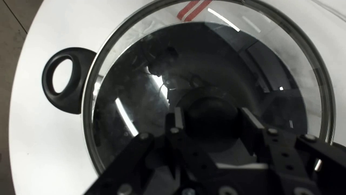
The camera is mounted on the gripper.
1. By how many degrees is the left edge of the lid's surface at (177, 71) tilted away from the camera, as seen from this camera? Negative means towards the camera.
1
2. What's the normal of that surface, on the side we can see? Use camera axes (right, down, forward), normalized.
(-0.05, -0.01, -1.00)
